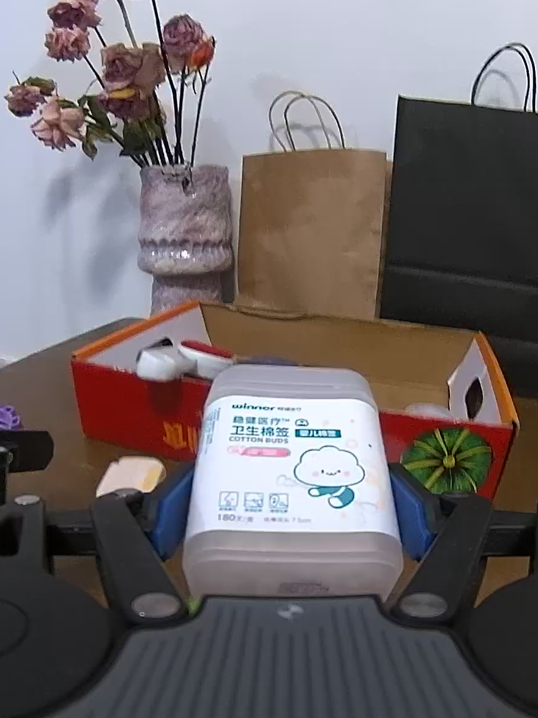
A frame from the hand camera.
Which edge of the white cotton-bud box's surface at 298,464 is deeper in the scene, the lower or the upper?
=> The upper edge
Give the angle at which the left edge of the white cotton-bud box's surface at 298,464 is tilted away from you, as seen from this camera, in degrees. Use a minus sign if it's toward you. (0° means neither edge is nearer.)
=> -5
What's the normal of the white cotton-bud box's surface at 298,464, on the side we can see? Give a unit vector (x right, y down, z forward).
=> [0.03, -0.81, -0.59]
